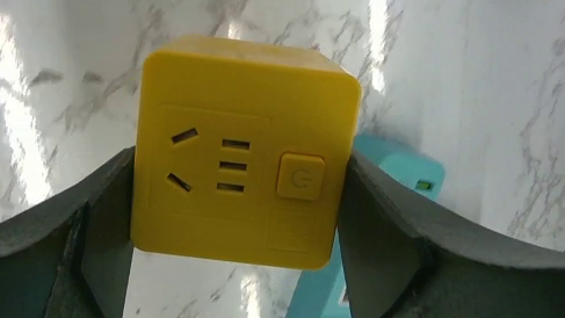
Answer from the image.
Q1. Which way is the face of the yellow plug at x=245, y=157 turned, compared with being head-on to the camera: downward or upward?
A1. down

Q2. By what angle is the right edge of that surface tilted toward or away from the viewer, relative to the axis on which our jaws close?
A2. 0°

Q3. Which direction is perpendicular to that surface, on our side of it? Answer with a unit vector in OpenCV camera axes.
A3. x=0.08, y=0.32, z=-0.94

